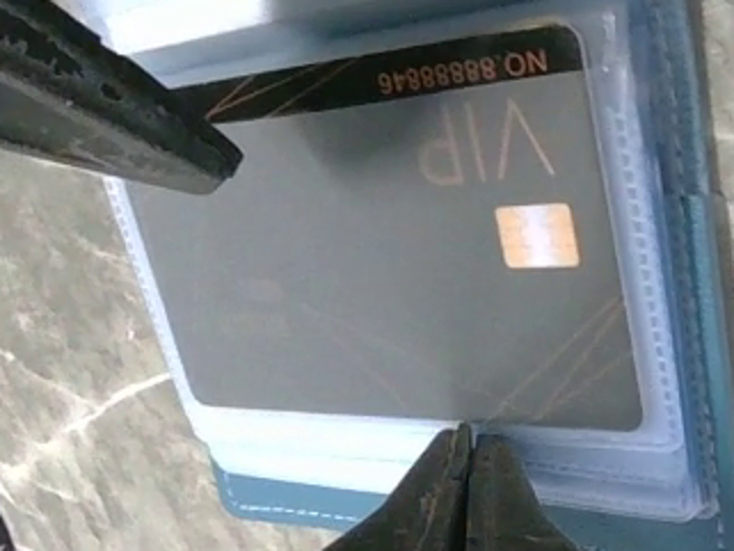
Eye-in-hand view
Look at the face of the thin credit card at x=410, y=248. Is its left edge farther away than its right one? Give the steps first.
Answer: Normal (right, down, forward): [-0.57, 0.35, -0.75]
Result: Yes.
